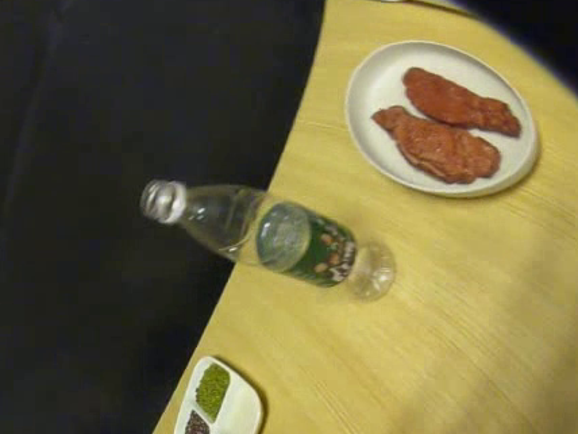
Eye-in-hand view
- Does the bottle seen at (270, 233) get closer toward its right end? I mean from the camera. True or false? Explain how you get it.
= Ends: right (392, 281); left (141, 198)
Axis, left to right (right, down, forward): [0.78, 0.29, 0.56]
Result: False
